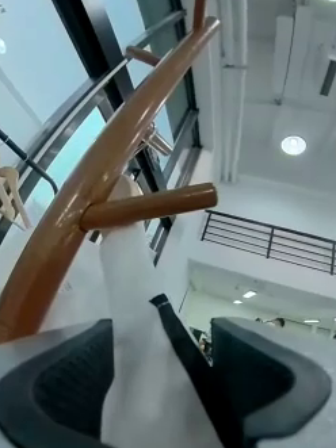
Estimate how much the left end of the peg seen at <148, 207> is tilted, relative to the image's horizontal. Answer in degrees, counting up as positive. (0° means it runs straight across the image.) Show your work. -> Ends: left <78, 220>; right <217, 194>
Result: -11
